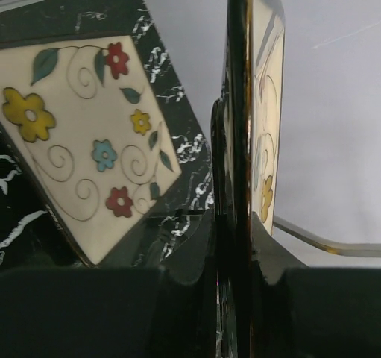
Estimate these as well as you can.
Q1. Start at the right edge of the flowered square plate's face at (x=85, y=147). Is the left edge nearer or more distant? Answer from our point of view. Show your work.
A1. Normal (right, down, forward): (0.84, -0.10, -0.53)
Result: nearer

